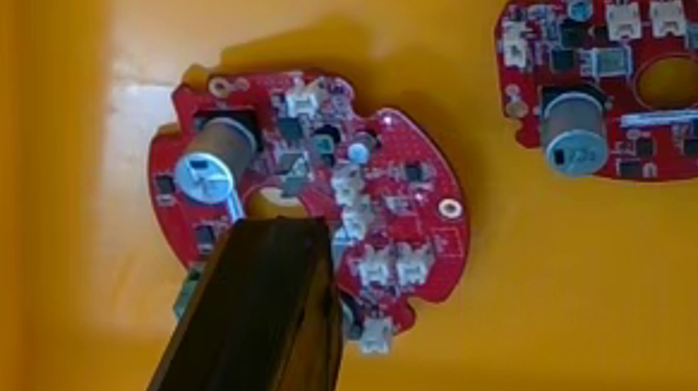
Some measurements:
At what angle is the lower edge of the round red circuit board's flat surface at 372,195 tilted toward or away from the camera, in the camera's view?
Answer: 38 degrees away from the camera
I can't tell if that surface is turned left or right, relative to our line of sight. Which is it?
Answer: Left
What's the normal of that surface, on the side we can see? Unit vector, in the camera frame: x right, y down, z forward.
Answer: [-0.21, 0.60, -0.77]
